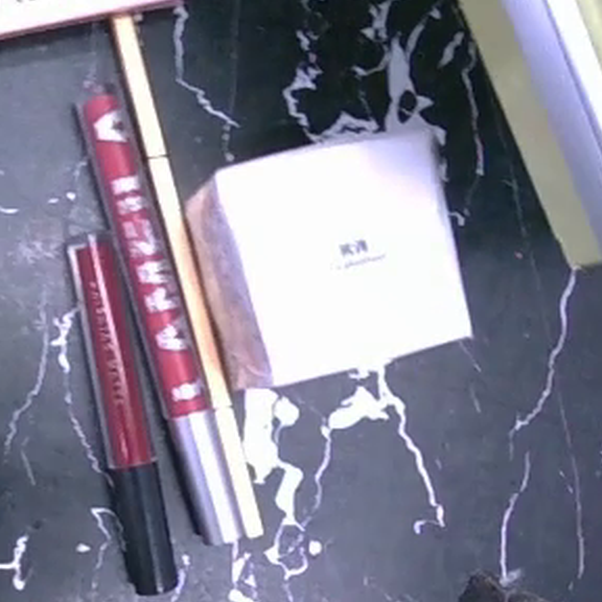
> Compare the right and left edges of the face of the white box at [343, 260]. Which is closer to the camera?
left
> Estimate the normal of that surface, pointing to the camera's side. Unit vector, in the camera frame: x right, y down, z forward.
x=0.30, y=-0.09, z=-0.95
